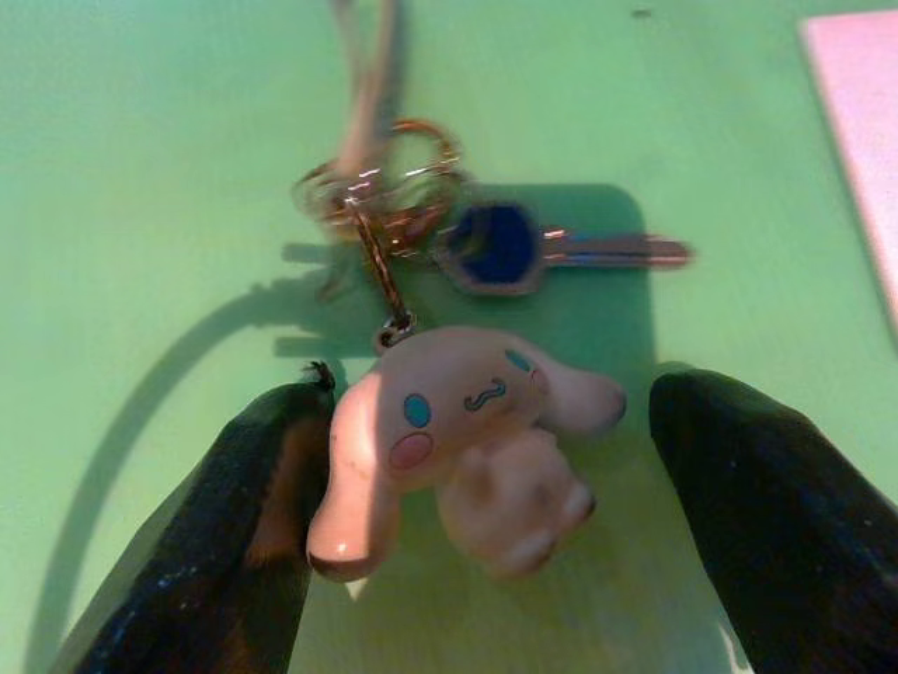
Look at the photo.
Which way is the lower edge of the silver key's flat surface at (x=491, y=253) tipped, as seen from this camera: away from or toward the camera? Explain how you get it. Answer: Normal (right, down, forward): (0.04, -0.29, -0.95)
Result: toward the camera
